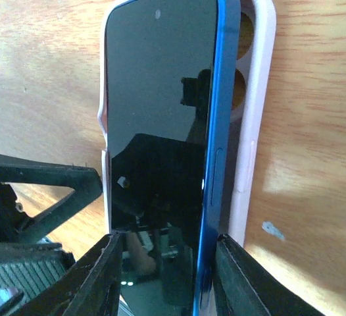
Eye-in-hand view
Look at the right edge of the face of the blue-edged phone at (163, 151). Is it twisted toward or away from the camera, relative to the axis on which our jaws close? Toward.
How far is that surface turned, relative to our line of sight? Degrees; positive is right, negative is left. -47
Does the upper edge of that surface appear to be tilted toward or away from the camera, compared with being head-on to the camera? Toward.
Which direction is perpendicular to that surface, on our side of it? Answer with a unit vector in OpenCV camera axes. [-0.69, 0.15, -0.70]
